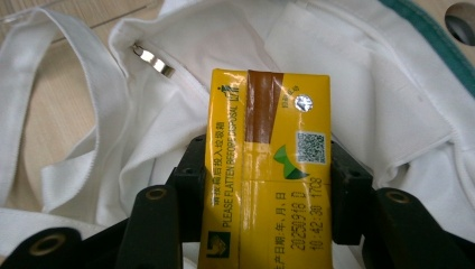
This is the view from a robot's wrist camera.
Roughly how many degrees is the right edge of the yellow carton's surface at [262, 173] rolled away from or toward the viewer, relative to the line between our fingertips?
1° toward the viewer
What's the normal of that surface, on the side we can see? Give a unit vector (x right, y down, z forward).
(-0.01, -0.20, -0.98)
